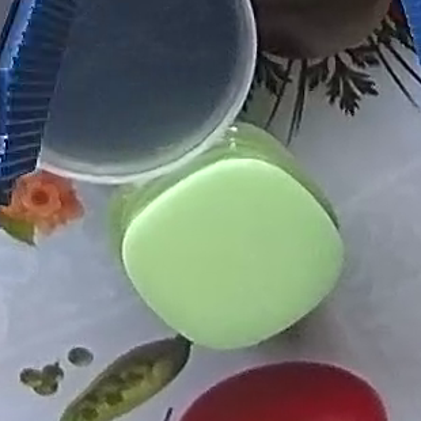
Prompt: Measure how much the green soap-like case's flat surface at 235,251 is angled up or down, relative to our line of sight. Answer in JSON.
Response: {"direction": "down", "degrees": 17}

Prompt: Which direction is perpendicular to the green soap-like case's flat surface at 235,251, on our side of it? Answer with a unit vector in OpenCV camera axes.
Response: x=0.08, y=0.25, z=-0.97

